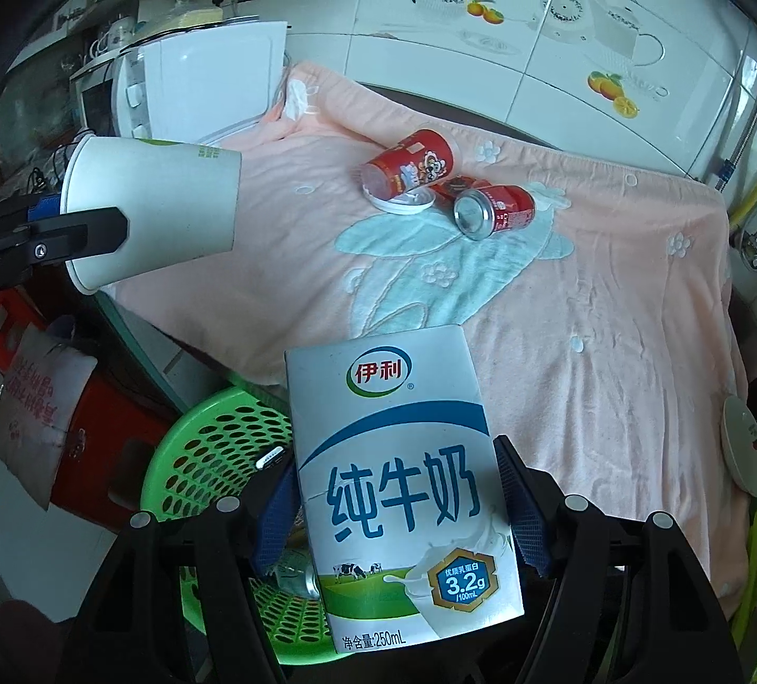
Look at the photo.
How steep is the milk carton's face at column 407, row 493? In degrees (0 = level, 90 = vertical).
13°
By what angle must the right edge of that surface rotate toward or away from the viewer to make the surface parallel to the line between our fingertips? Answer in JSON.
{"turn": "toward", "degrees": 3}
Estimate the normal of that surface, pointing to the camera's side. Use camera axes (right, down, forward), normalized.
[0.00, -0.42, -0.91]
